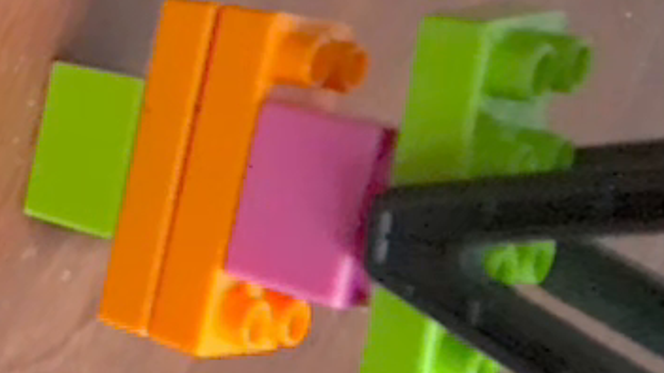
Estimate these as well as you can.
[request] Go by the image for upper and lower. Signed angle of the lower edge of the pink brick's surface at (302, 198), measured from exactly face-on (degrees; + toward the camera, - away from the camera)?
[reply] -6
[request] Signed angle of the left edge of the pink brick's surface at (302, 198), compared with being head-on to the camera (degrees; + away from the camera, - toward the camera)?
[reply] 0
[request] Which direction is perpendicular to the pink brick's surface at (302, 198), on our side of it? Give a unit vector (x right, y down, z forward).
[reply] [0.01, 0.10, -0.99]
